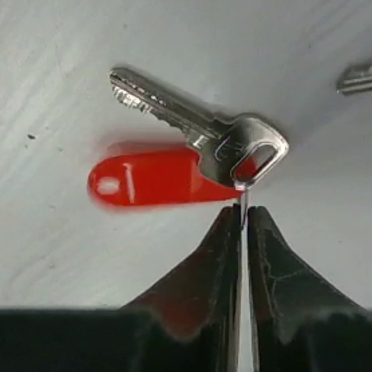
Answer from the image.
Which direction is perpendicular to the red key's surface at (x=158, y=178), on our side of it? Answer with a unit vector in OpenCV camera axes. [-0.03, 0.62, -0.78]
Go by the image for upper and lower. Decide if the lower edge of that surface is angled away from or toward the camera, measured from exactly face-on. Away.
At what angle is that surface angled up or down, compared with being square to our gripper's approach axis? 16 degrees up.
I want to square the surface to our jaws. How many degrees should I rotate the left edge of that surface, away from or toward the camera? Turn it 4 degrees away from the camera.
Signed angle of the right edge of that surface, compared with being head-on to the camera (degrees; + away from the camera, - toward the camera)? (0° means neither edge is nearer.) -5
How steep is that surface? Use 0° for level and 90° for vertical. 17 degrees.
